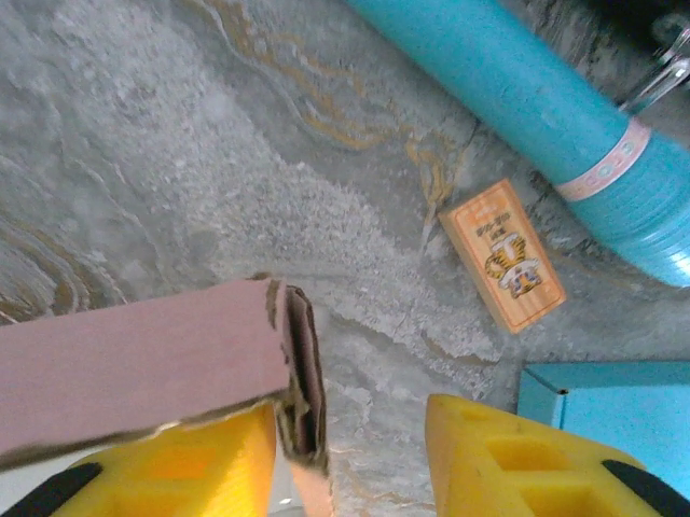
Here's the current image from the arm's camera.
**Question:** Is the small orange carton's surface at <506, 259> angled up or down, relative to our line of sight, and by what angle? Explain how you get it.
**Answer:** Normal (right, down, forward): [0.12, 0.10, -0.99]
Result: down by 7°

